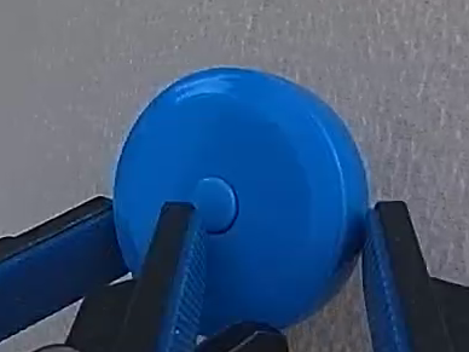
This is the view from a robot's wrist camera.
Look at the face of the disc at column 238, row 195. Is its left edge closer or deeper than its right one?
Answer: deeper
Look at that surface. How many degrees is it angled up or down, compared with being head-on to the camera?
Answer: down by 4°
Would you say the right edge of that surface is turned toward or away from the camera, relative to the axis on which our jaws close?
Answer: toward
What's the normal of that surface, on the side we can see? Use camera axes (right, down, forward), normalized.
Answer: [-0.46, 0.04, -0.89]
